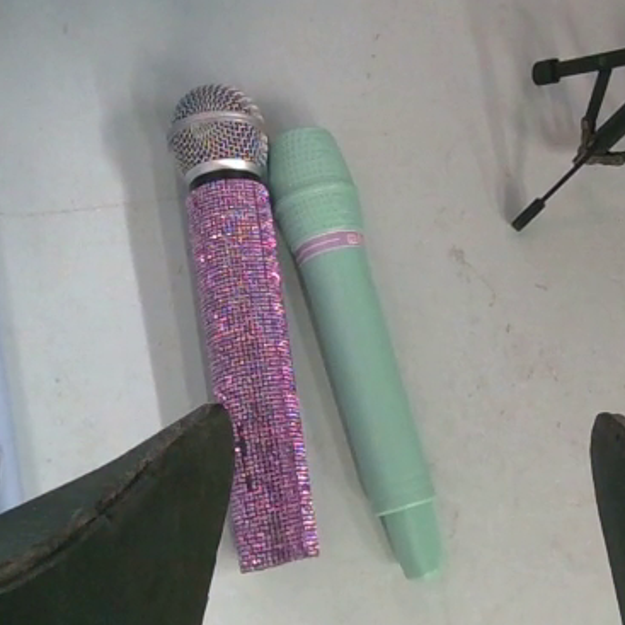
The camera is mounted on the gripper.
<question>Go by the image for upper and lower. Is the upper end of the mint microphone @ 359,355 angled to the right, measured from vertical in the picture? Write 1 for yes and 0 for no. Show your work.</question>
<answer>Ends: upper 294,130; lower 425,578
Result: 0</answer>
